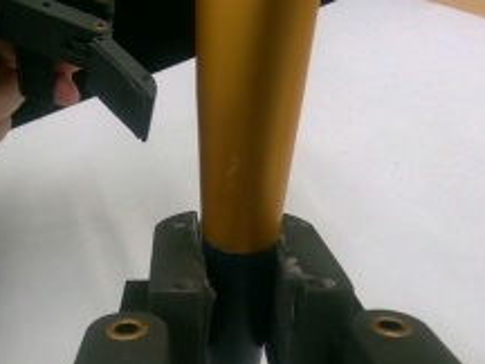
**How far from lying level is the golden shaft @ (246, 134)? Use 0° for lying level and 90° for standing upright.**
78°

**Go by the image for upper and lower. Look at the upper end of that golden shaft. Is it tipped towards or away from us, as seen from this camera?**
towards

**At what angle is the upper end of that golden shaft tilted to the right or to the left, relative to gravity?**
right by 11°

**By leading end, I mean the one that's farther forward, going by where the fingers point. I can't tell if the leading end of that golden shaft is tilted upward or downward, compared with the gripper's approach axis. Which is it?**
down

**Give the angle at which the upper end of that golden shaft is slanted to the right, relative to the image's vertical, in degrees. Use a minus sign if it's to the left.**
2

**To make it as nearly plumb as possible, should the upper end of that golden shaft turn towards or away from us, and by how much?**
turn it towards us by 3°

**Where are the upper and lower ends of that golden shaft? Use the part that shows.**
(251, 0) and (241, 253)

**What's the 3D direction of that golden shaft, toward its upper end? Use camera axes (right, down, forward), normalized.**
(0.03, -0.84, -0.54)

